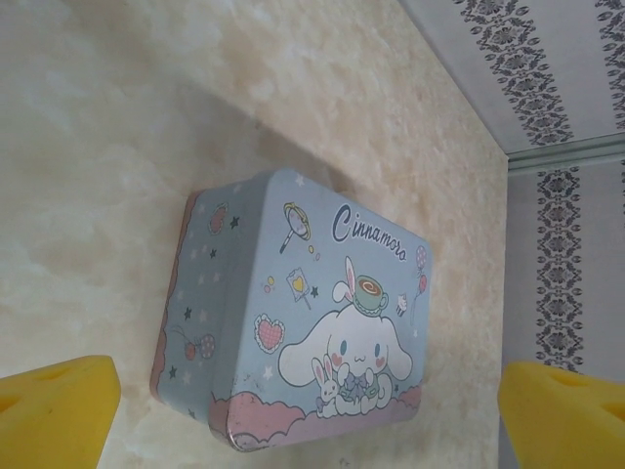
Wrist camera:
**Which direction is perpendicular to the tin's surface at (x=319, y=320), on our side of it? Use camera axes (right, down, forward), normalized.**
x=0.74, y=-0.04, z=-0.67

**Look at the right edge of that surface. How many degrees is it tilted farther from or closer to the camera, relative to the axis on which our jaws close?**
Farther by 47°.

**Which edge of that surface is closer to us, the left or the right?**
Left.

